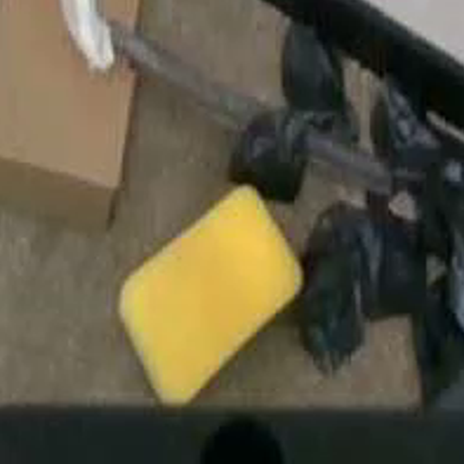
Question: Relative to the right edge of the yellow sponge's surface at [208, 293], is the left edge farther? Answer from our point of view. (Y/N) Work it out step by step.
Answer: Normal (right, down, forward): x=0.25, y=-0.24, z=-0.94
Result: N

